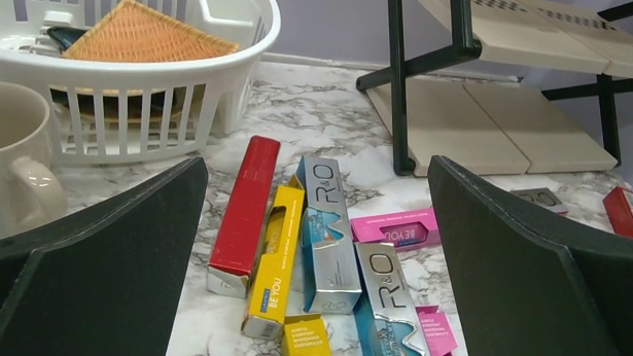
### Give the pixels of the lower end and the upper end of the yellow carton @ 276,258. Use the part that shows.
263,338 and 288,187

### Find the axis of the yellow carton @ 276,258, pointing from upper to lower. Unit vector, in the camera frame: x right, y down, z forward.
[-0.06, 0.68, -0.73]

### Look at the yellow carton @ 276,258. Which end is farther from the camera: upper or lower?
the upper end

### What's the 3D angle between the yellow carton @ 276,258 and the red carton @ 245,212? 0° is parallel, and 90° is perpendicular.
4°

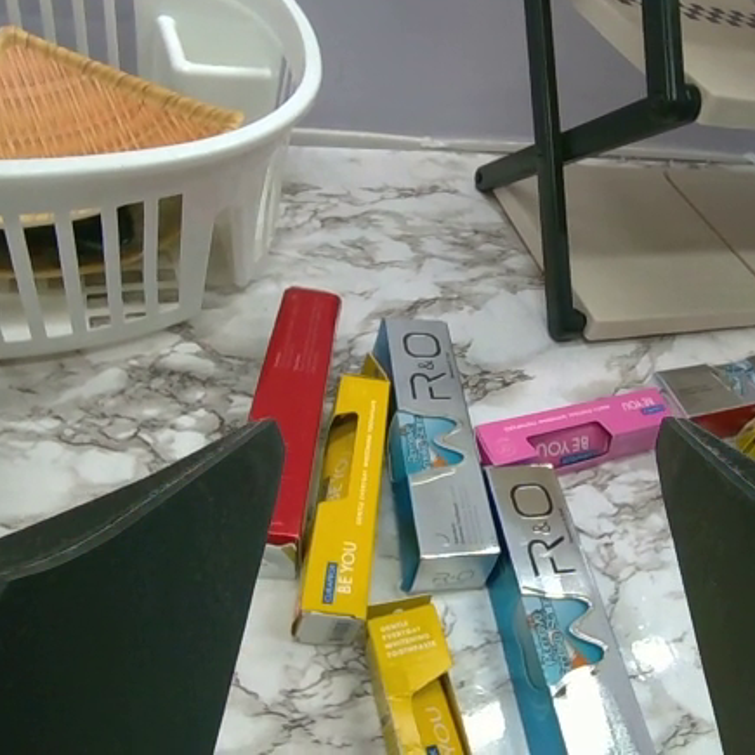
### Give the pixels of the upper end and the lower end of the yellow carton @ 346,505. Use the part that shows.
363,377 and 327,644

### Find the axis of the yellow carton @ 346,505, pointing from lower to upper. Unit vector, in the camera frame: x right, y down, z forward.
[0.08, -0.72, 0.69]

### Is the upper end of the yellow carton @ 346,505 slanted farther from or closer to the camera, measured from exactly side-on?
farther from the camera

